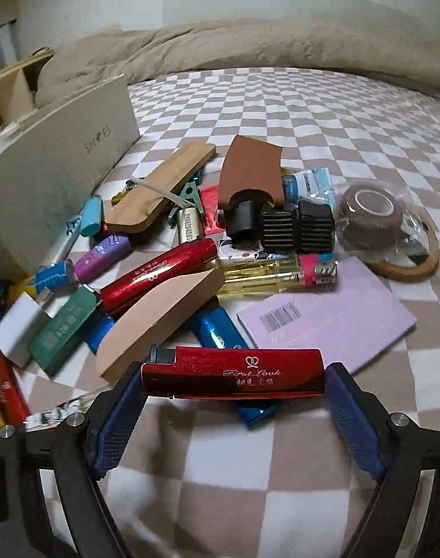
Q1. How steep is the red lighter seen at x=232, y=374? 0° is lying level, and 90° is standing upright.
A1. 10°

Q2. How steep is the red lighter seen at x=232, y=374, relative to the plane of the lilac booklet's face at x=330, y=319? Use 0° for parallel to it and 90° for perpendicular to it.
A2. 10°

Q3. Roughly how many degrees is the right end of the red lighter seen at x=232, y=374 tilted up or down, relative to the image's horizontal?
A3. 0°

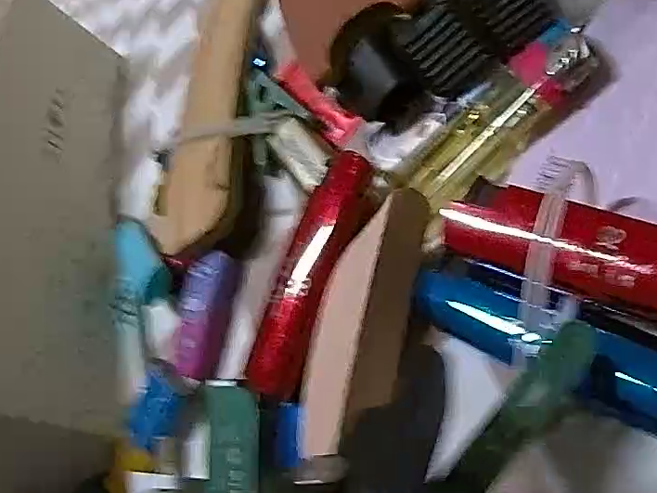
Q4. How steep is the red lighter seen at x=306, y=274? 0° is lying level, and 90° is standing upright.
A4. 2°

